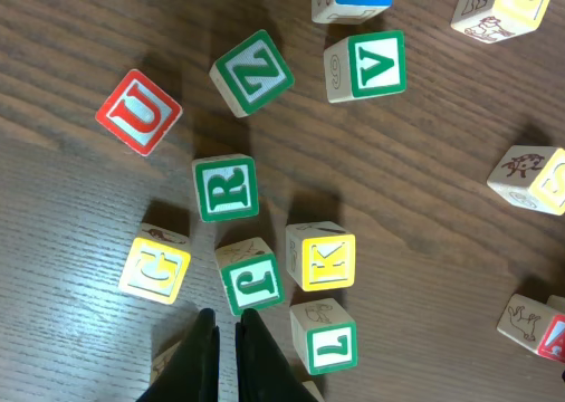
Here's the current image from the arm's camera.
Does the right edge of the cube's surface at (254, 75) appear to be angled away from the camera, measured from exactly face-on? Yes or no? yes
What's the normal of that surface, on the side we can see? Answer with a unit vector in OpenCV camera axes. [0.28, 0.18, -0.94]
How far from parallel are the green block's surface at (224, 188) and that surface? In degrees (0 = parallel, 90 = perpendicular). 1°
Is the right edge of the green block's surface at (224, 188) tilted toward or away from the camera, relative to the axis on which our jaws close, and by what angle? 7° away
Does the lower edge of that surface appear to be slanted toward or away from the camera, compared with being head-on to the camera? away
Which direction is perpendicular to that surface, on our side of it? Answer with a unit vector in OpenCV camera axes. [0.27, 0.18, -0.95]
